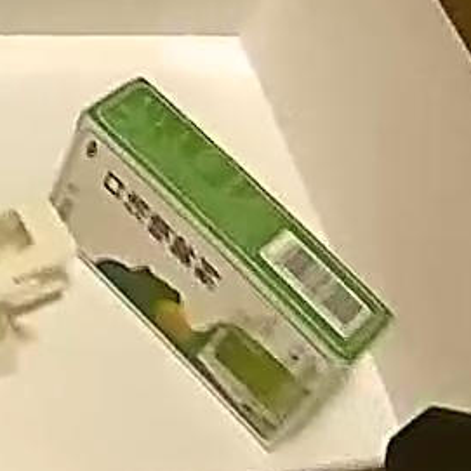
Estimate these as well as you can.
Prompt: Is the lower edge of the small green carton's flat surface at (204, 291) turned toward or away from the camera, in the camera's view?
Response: Away

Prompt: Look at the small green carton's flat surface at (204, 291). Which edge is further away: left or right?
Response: Left

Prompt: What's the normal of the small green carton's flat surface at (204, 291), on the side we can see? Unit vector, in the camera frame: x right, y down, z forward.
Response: (-0.55, 0.46, -0.69)

